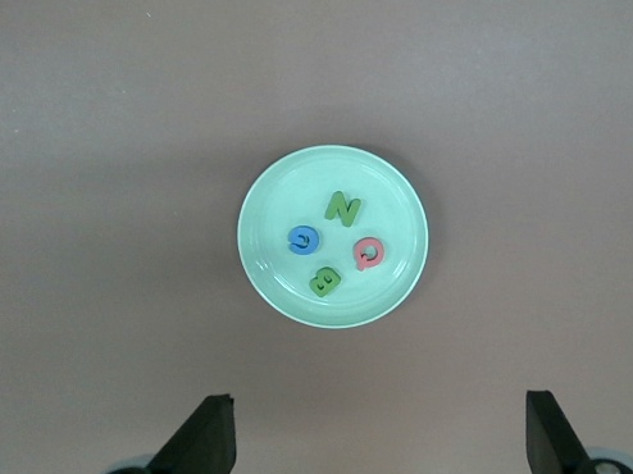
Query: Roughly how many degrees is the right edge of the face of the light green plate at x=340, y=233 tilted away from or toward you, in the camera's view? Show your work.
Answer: Normal (right, down, forward): [-0.14, 0.23, -0.96]
Result: 6 degrees toward.
